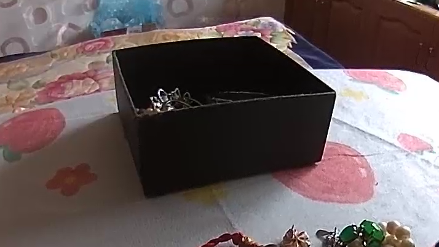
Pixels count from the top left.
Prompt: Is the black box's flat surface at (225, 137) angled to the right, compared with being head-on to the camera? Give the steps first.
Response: Normal (right, down, forward): x=0.34, y=0.48, z=-0.81
Result: Yes

